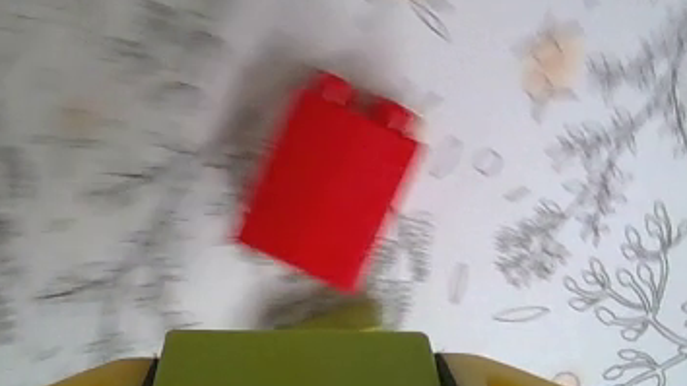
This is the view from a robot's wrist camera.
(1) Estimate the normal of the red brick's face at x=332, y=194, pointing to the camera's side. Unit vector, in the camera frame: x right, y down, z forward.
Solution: [0.01, 0.17, -0.98]
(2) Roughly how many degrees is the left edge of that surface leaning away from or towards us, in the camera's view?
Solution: 0°
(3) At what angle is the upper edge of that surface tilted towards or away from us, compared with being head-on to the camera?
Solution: 10° towards us
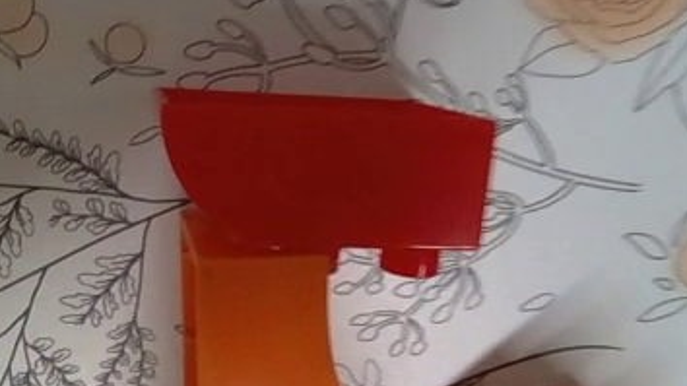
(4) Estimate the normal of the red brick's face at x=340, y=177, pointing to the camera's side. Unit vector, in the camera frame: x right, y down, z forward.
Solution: [0.27, 0.26, -0.93]
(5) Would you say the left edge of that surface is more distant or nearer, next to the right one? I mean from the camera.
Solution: nearer
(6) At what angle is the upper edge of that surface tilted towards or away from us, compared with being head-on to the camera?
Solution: 14° towards us
